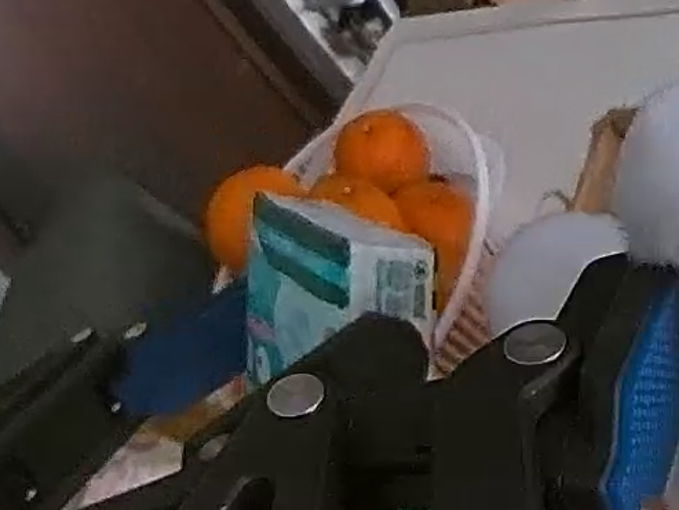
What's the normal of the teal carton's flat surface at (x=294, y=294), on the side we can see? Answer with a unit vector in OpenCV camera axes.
x=-0.87, y=0.00, z=-0.50
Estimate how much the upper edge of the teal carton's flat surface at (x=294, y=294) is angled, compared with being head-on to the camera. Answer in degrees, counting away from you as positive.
-3
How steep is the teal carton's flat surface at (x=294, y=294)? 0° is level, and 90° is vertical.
32 deg
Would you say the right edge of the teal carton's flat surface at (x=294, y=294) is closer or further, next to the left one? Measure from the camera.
Closer
